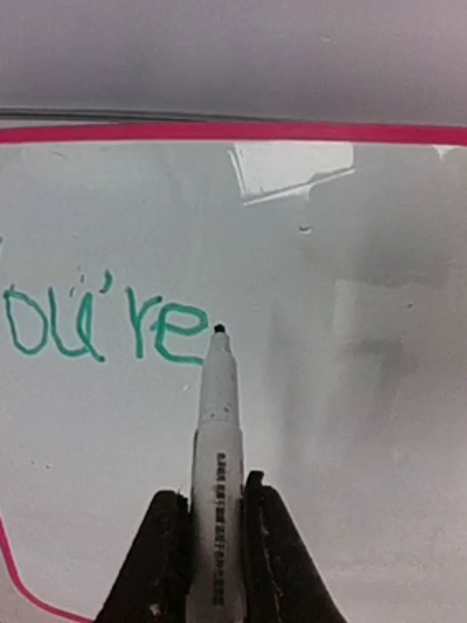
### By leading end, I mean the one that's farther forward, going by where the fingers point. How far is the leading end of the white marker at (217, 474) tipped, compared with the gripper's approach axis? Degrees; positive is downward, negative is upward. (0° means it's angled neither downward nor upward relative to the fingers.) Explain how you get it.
Ends: upper (219, 326); lower (215, 622)
Axis, lower to upper (right, down, forward): [-0.02, -0.51, 0.86]
Fingers: [-0.03, -0.57, 0.82]
Result: 4

